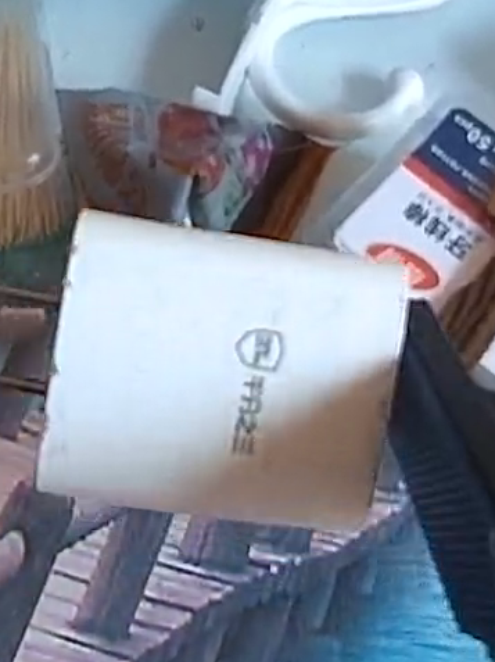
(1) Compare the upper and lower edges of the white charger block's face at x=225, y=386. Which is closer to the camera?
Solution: the upper edge
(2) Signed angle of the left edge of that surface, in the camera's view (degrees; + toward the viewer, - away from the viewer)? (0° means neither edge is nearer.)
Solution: 2
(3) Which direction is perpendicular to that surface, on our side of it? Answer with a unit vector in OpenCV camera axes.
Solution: (0.07, 0.12, -0.99)
